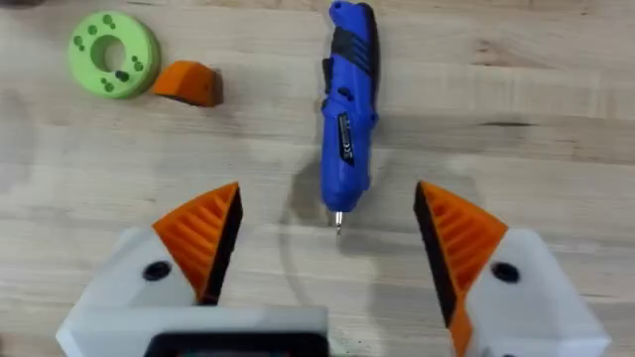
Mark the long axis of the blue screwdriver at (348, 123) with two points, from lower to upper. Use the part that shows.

(339, 235) and (358, 2)

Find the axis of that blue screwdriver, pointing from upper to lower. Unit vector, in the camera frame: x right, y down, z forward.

[-0.08, 1.00, 0.03]

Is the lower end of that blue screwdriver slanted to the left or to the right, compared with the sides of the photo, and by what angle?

5 degrees to the left

